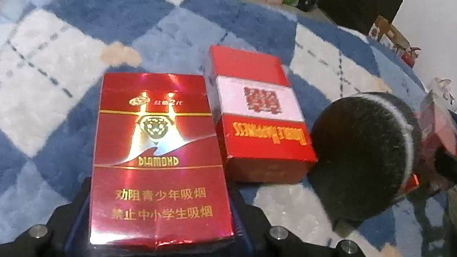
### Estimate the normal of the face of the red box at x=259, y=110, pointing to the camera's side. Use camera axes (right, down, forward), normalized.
x=0.31, y=-0.57, z=-0.76

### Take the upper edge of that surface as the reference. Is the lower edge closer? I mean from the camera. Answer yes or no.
Yes.

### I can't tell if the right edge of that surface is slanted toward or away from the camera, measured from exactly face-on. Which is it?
Away.

